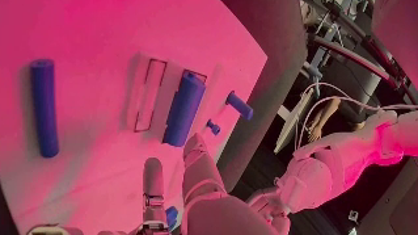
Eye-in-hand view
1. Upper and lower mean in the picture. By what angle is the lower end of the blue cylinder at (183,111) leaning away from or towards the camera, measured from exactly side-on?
22 degrees away.
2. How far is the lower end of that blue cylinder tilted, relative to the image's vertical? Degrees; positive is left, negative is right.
21
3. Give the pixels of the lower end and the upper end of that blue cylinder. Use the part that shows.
(171,145) and (196,77)
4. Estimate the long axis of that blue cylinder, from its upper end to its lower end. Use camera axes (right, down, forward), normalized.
(-0.46, 0.83, 0.32)
